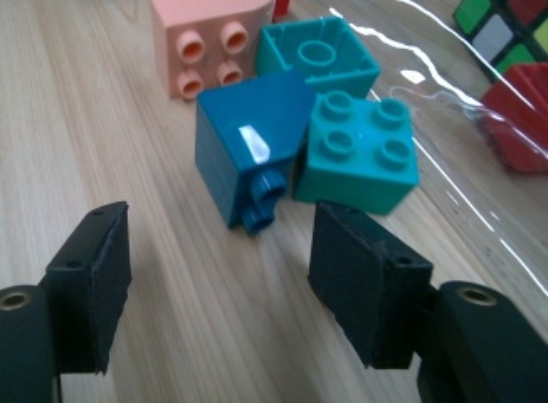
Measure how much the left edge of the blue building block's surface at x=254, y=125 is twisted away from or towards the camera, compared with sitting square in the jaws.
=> 1 degree away from the camera
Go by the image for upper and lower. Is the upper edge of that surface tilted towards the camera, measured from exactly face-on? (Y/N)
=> N
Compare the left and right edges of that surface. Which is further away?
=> the right edge
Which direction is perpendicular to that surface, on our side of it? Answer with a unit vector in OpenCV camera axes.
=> [0.19, -0.49, -0.85]
